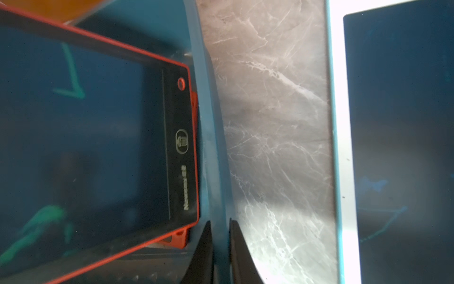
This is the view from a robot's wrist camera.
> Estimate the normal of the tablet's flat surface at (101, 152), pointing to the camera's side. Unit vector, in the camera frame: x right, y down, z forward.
x=0.70, y=-0.09, z=-0.71
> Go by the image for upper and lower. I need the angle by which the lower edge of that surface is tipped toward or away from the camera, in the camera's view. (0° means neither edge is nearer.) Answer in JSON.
{"direction": "toward", "degrees": 2}
